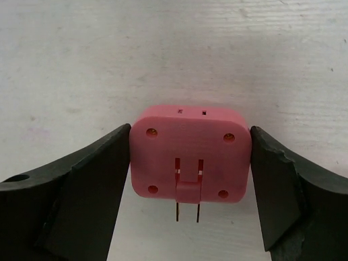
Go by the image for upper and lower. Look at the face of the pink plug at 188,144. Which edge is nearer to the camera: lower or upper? upper
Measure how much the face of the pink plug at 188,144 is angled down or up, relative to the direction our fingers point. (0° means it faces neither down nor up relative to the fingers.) up by 29 degrees
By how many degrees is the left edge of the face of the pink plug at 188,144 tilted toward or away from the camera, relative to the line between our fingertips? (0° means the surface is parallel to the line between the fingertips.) away by 2 degrees
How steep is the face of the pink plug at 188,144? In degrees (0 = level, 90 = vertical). 11 degrees
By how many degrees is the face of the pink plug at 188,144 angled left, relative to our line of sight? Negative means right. 6
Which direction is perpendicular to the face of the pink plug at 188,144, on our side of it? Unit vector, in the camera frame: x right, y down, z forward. (-0.14, 0.46, -0.88)
